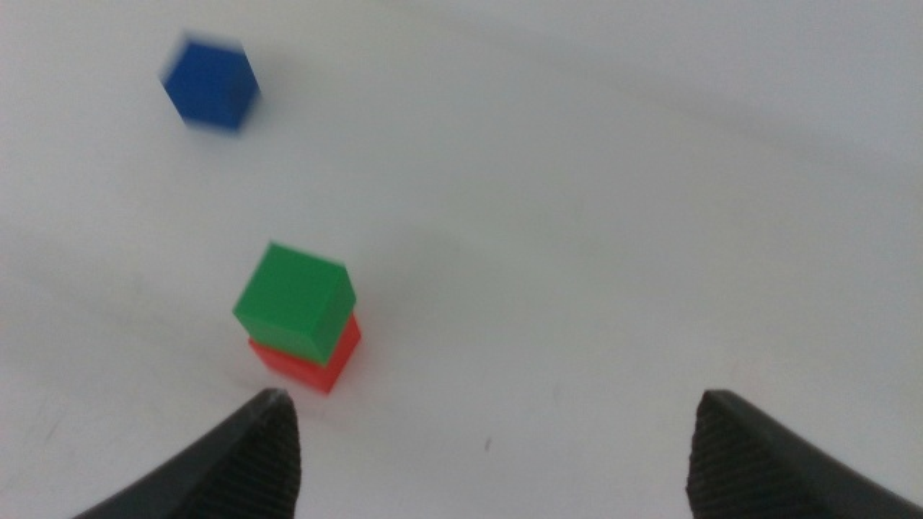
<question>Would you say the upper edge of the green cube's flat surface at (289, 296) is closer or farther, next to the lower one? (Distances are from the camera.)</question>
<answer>farther</answer>
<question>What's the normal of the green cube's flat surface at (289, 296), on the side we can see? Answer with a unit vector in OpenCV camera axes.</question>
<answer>[0.03, -0.46, -0.89]</answer>
